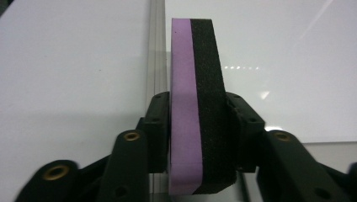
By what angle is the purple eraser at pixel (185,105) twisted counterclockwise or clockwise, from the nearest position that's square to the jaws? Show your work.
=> Ends: upper (184,18); lower (186,194)
Axis, lower to upper (right, down, forward): x=0.01, y=-0.90, z=0.44
Fingers: x=0.00, y=-0.30, z=0.95
Result: 0°
